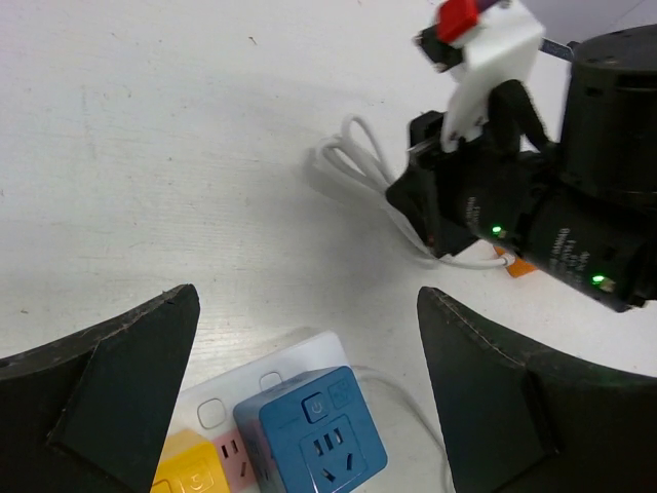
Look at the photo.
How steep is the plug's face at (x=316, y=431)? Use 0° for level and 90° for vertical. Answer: 1 degree
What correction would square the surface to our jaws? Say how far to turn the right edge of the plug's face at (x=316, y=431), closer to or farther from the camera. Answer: Turn it closer to the camera by 24 degrees
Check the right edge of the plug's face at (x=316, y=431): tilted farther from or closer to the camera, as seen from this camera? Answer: Farther from the camera
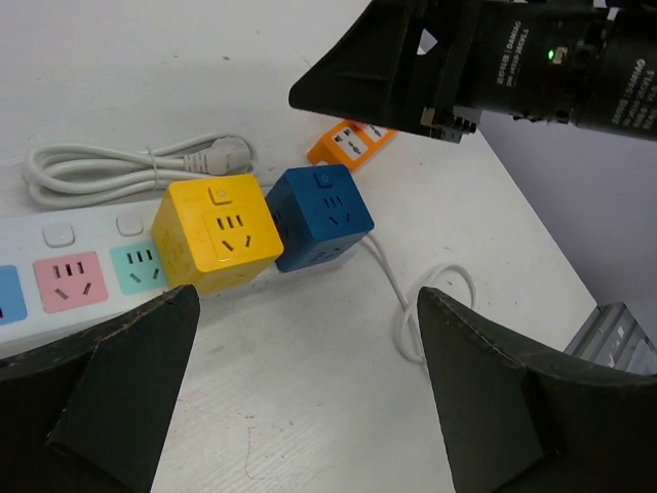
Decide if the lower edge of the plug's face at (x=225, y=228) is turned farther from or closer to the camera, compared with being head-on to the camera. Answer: Closer to the camera
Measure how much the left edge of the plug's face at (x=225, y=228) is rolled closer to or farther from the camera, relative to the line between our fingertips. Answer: Closer to the camera by 28 degrees
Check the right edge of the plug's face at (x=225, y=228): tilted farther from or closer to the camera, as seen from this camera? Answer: Farther from the camera
